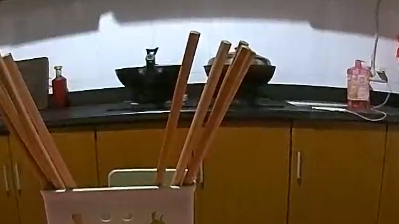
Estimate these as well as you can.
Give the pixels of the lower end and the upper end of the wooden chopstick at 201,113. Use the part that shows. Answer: 174,185 and 228,41
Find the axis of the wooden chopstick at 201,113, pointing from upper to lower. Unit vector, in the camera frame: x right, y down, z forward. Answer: x=-0.32, y=0.89, z=0.33
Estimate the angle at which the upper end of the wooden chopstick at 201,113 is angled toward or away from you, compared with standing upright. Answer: toward me by 17°
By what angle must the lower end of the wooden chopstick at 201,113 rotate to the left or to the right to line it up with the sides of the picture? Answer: turn it to the right by 21°
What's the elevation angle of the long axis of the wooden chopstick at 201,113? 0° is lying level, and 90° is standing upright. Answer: 65°
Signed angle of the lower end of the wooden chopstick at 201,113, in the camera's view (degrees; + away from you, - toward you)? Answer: 20
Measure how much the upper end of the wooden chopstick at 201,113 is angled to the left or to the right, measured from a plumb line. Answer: to the right by 20°
